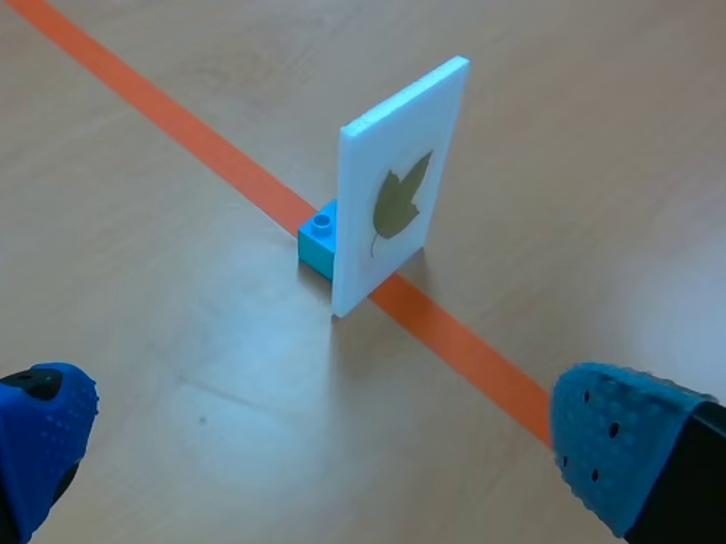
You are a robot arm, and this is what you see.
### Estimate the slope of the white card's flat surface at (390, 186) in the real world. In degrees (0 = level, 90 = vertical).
86°.

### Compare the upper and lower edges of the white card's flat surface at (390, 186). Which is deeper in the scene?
Lower.

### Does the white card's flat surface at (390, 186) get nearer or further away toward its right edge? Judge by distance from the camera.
Further away.

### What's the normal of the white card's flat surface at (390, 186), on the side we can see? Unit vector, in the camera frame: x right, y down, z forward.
[0.74, 0.54, -0.39]

